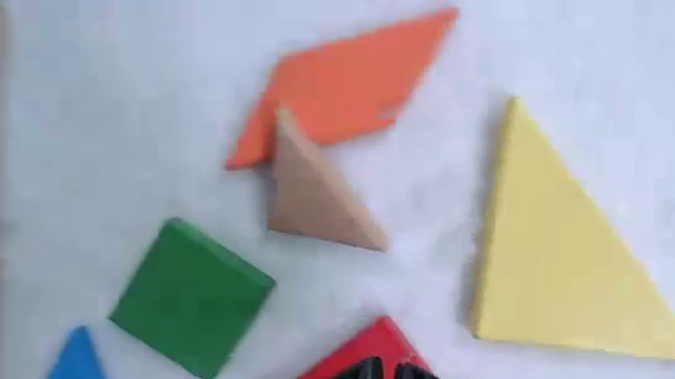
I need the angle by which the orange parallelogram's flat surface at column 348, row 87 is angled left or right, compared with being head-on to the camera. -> 4 degrees left
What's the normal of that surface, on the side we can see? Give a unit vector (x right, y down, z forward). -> [-0.09, -0.01, -1.00]
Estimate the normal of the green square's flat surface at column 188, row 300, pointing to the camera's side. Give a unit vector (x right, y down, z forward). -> [-0.08, 0.07, -0.99]
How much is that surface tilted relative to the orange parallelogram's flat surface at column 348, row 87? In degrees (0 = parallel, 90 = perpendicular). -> 4 degrees
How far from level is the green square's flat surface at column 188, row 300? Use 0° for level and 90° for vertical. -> 3 degrees
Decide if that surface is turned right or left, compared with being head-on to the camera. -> Left
